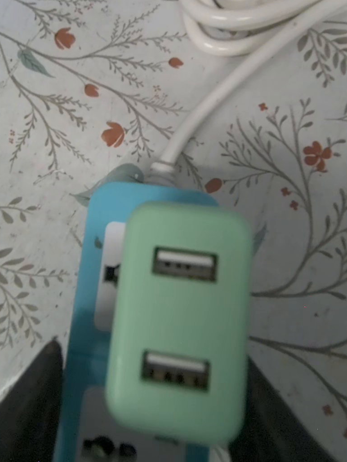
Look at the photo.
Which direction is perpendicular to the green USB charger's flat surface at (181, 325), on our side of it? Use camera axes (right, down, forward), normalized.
[0.06, -0.06, -1.00]
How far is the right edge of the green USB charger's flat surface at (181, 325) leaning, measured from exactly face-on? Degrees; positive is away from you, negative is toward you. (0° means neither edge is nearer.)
5
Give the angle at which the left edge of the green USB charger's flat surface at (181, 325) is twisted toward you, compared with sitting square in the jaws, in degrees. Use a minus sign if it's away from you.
-3
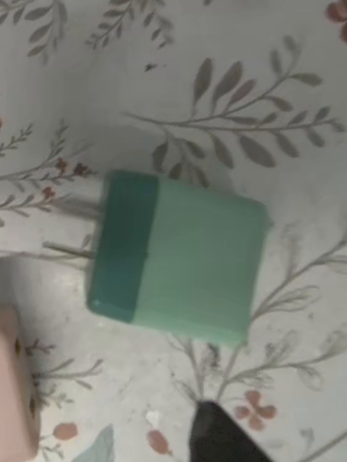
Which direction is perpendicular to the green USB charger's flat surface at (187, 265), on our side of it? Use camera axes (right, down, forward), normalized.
[0.23, 0.15, -0.96]
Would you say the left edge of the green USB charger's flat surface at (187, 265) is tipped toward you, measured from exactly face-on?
yes
